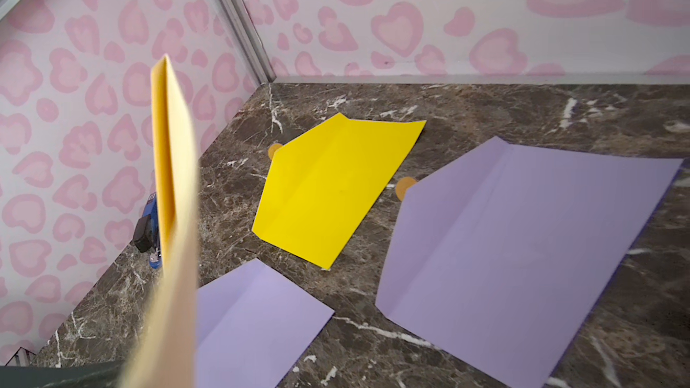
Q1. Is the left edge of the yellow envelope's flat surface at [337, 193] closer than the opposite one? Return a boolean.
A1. false

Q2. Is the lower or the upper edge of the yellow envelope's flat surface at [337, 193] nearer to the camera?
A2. lower

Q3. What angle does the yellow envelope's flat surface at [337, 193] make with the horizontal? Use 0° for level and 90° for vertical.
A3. 2 degrees

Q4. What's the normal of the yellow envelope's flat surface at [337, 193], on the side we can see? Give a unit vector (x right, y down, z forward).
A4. (-0.26, -0.62, -0.74)

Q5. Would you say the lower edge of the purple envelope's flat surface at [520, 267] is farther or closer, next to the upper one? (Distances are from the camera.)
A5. closer

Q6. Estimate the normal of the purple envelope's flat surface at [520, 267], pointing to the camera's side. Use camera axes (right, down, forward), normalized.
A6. (-0.26, -0.63, -0.73)

